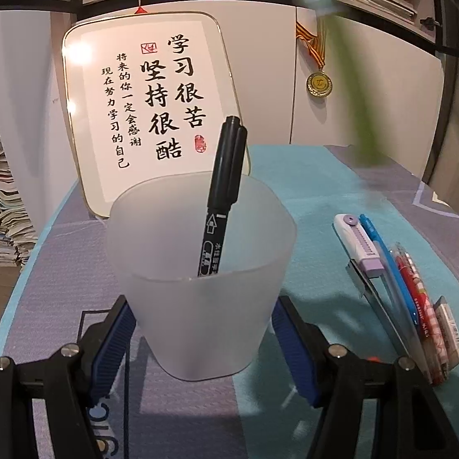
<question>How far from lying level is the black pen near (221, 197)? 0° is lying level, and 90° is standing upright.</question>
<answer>63°</answer>
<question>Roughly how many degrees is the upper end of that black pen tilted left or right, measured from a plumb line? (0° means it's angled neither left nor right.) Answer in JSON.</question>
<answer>{"direction": "right", "degrees": 12}</answer>
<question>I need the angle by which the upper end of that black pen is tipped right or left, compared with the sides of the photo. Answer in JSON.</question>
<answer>{"direction": "right", "degrees": 12}</answer>
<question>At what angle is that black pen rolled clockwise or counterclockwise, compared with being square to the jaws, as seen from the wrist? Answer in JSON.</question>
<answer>{"direction": "clockwise", "degrees": 10}</answer>
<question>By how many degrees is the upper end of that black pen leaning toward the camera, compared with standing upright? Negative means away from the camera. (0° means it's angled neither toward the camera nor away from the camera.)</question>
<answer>-25</answer>
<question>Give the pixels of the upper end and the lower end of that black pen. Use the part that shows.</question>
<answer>(238, 117) and (204, 277)</answer>
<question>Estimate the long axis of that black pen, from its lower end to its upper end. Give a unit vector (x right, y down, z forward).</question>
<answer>[0.21, -0.95, -0.23]</answer>
